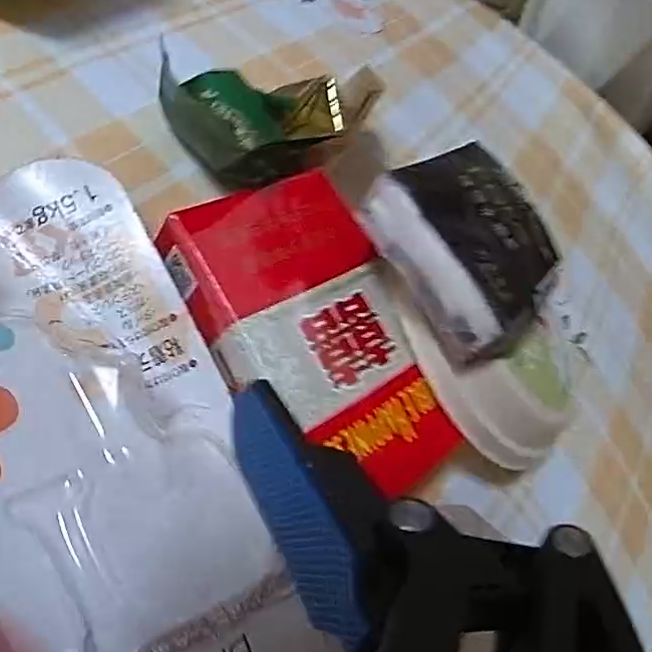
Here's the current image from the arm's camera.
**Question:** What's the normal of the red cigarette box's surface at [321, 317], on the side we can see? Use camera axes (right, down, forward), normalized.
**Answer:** x=0.45, y=-0.41, z=-0.79

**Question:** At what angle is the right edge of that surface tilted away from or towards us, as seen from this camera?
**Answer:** away by 29 degrees

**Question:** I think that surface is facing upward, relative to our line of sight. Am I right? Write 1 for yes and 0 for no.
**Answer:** 1

